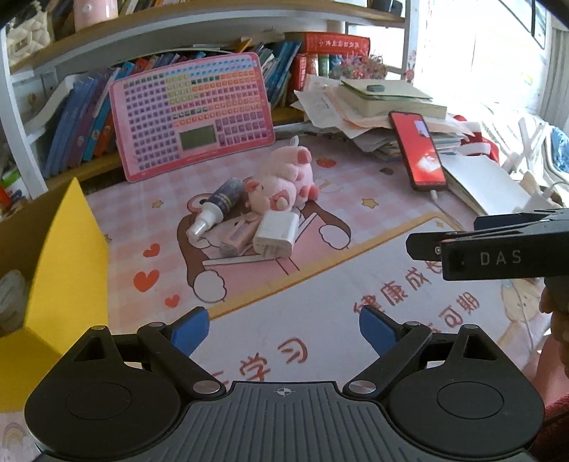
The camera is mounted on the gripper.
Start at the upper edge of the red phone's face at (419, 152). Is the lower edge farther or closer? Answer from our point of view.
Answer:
Closer
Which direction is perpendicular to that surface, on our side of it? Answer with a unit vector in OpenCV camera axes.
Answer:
x=0.02, y=-0.26, z=-0.96
